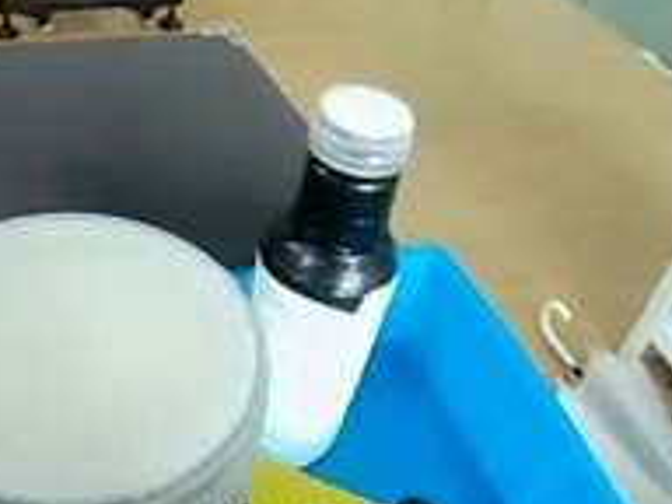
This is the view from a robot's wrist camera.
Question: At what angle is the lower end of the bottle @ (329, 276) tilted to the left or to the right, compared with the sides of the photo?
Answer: left by 10°

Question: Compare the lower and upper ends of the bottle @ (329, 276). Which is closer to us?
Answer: upper

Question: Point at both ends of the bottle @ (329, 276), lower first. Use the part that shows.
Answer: (291, 464) and (356, 86)

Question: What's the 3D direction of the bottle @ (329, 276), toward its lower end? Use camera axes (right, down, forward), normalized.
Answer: x=-0.14, y=0.84, z=0.52

